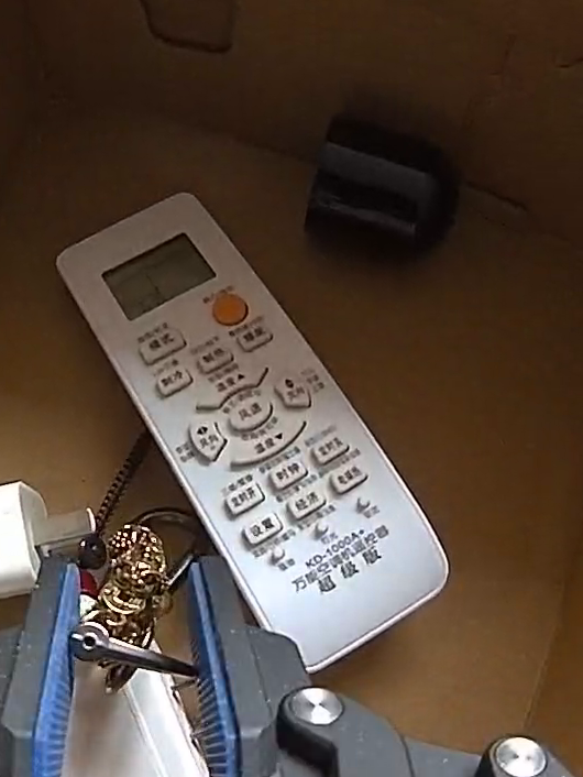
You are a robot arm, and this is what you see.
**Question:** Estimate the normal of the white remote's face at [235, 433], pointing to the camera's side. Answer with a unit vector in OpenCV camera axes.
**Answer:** [0.04, -0.41, -0.91]

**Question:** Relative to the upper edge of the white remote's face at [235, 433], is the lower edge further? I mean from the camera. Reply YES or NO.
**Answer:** NO

